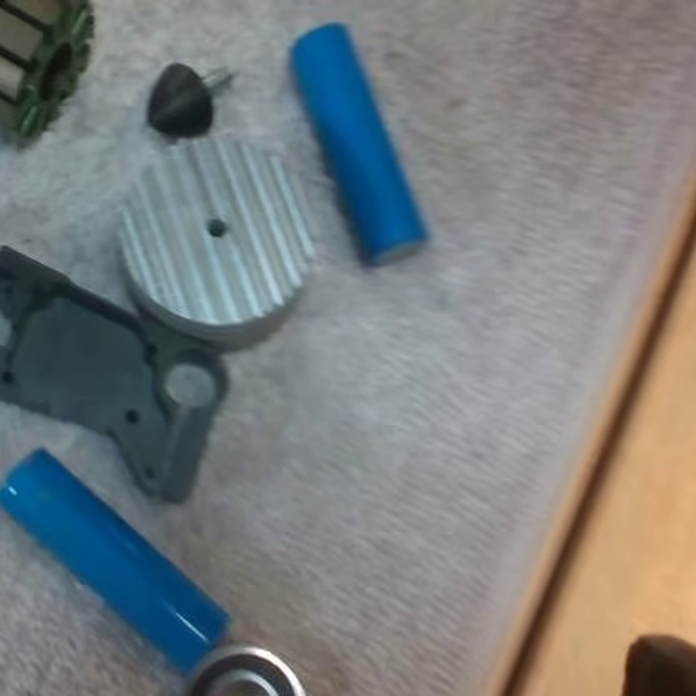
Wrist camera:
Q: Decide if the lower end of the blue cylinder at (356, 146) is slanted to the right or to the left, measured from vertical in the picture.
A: Right.
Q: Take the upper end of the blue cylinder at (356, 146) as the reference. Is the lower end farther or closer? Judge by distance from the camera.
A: Closer.
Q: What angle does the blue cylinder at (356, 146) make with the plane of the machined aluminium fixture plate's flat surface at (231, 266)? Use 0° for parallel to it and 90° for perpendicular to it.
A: 1°.
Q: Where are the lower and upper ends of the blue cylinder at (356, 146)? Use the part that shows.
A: (403, 255) and (307, 32)
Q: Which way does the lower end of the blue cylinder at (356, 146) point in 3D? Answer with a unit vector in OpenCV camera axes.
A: (0.38, 0.91, -0.19)
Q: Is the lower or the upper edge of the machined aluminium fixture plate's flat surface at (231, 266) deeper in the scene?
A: Upper.
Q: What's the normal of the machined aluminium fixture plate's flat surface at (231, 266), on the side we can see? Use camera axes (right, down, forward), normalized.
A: (0.09, -0.27, -0.96)
